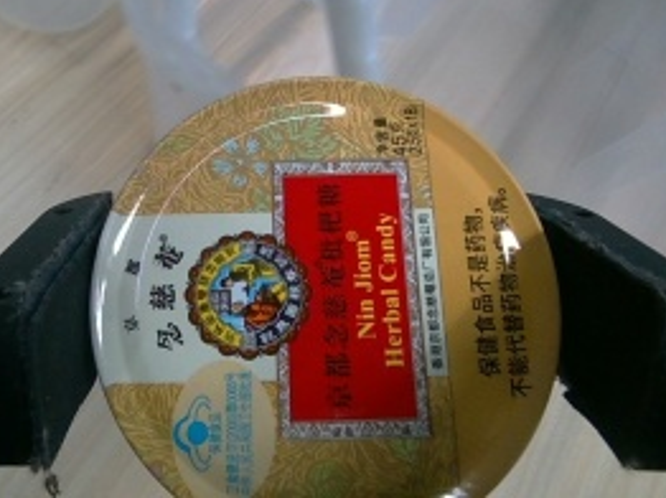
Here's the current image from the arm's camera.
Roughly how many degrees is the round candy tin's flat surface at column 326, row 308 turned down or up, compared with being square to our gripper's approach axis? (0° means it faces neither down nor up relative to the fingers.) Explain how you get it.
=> Normal (right, down, forward): (0.12, -0.11, -0.99)
Fingers: (-0.11, -0.39, 0.91)
Result: Up by 30°
